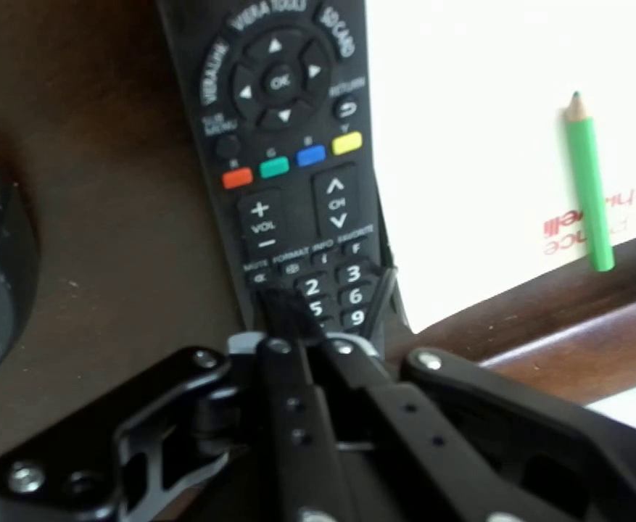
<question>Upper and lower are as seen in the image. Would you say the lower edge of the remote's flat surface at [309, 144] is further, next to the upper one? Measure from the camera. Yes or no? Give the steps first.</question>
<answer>Normal (right, down, forward): x=0.35, y=0.57, z=-0.74
Result: yes</answer>
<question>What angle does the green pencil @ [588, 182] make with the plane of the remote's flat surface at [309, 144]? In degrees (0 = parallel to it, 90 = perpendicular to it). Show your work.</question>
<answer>Ends: upper [573, 92]; lower [603, 271]
Axis, lower to upper (right, down, forward): x=-0.38, y=-0.69, z=-0.62
Other normal: x=0.35, y=0.57, z=-0.74
Result: 4 degrees</answer>
